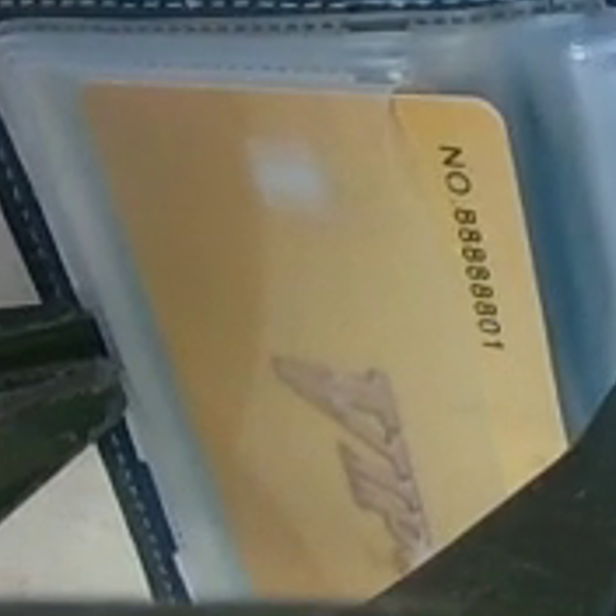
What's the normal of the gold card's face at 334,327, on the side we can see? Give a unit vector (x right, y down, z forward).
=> (-0.54, 0.52, -0.66)
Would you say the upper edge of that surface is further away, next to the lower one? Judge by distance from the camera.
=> no
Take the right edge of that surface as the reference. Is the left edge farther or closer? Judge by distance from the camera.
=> farther
